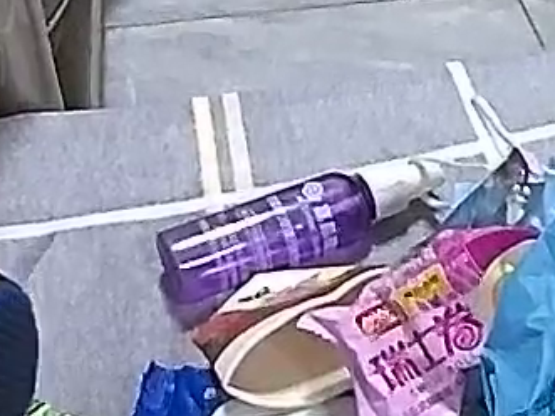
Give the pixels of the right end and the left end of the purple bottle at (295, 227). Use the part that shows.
(433, 175) and (156, 277)

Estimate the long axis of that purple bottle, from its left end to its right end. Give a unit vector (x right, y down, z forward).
(0.90, -0.33, 0.30)

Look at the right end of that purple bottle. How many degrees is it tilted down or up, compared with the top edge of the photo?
Up by 20°

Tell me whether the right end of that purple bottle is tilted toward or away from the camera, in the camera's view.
Away from the camera

